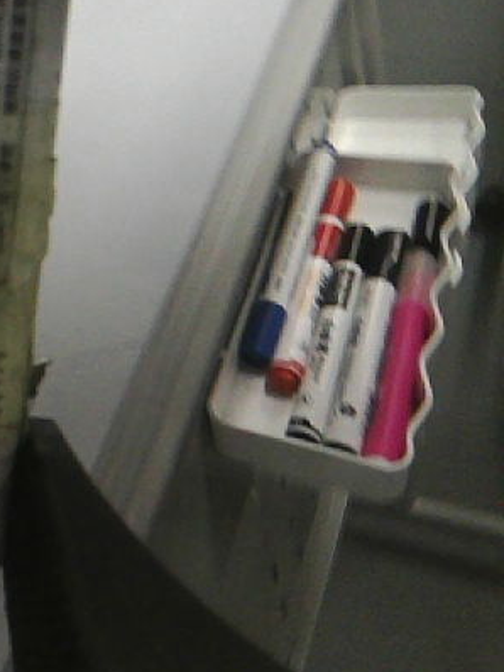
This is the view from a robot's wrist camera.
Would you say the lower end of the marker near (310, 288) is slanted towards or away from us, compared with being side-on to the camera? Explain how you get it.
Ends: lower (278, 394); upper (344, 179)
Axis, upper to lower (right, down, forward): x=-0.26, y=0.76, z=-0.60
Result: Towards.
